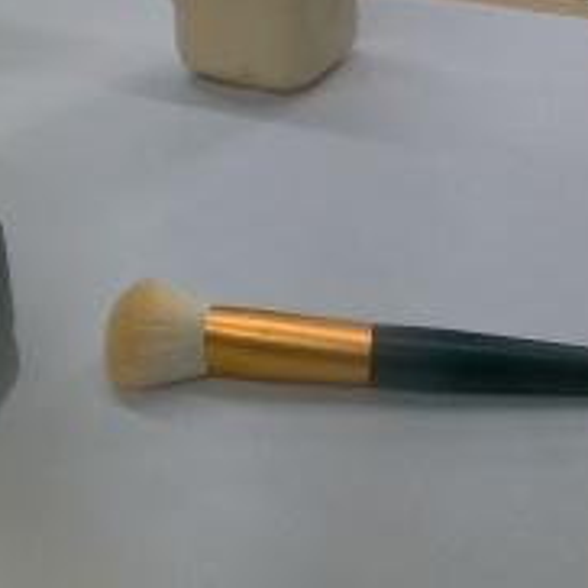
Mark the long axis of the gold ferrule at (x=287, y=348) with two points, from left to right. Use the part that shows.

(x=205, y=340) and (x=370, y=356)

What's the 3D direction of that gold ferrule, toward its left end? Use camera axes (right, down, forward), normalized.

(-0.99, -0.08, 0.07)

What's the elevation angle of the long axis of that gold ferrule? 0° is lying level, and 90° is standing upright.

4°

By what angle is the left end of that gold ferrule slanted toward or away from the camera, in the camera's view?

4° away

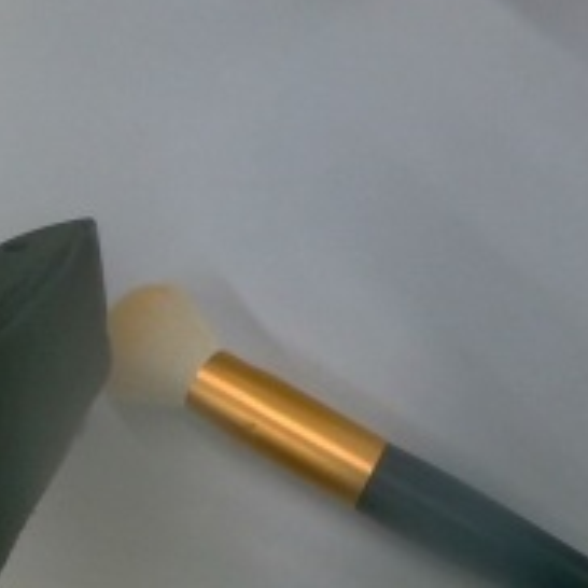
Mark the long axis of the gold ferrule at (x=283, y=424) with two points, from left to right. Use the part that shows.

(x=199, y=373) and (x=369, y=475)

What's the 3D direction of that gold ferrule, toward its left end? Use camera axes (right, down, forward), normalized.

(-0.85, -0.49, 0.18)

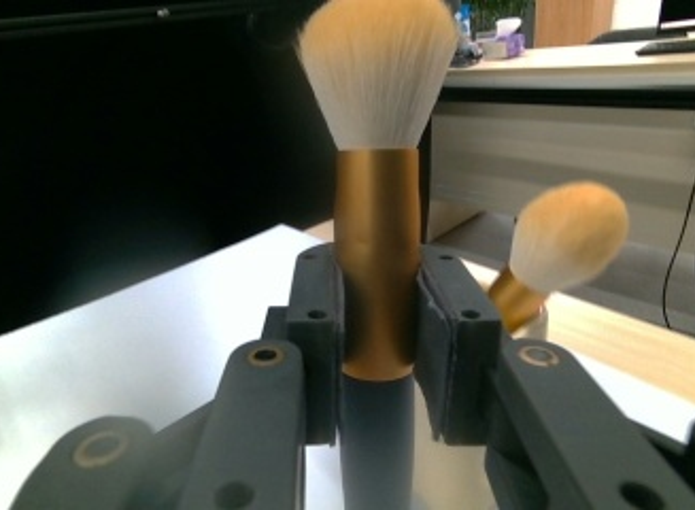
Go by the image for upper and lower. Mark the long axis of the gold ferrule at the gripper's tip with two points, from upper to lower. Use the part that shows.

(x=375, y=150) and (x=384, y=379)

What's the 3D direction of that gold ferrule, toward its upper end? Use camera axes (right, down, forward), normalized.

(-0.06, -0.96, -0.28)

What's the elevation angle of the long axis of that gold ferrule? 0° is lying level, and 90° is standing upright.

77°

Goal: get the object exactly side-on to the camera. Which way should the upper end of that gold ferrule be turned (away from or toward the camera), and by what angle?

turn it 18° away from the camera

